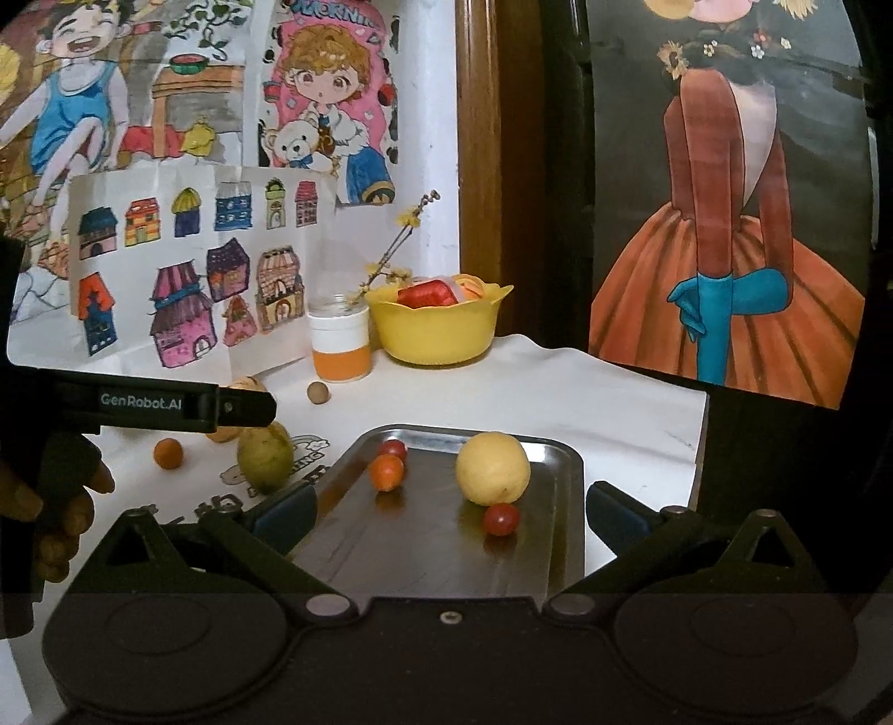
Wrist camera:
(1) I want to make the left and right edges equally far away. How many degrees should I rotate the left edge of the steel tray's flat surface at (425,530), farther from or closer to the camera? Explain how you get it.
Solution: Normal (right, down, forward): [-0.04, -0.94, -0.34]
Result: Turn it closer to the camera by 6 deg.
